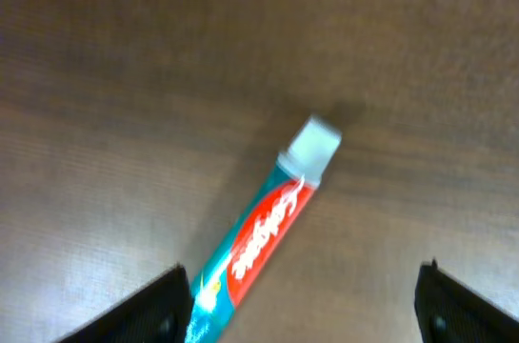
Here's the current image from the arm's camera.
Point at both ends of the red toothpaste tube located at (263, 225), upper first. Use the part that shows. (330, 126) and (185, 340)
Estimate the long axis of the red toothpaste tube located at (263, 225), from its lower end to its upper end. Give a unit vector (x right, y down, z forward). x=0.52, y=-0.82, z=-0.25
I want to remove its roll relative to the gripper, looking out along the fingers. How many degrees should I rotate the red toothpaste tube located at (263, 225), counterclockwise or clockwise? turn it 34 degrees counterclockwise
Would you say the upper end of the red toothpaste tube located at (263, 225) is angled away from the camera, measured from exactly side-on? no
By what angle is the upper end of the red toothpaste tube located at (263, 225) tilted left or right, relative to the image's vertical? 34 degrees right
